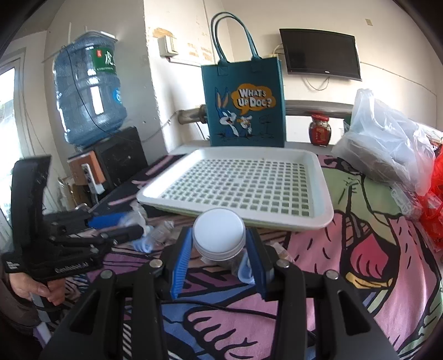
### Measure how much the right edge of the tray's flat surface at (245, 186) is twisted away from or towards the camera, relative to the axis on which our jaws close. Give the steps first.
Normal (right, down, forward): (-0.13, -0.87, -0.47)
Line between the fingertips: (1.00, 0.00, 0.01)
Result: 8° towards the camera

